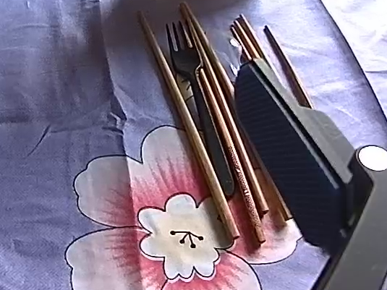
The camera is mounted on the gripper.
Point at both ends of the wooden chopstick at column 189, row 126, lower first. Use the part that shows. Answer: column 235, row 240 and column 139, row 12
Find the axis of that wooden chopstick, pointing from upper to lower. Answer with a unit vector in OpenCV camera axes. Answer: [0.36, 0.83, -0.44]
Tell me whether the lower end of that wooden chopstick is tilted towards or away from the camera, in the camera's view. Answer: towards
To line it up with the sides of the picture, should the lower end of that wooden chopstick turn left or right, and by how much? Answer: turn it 23 deg left
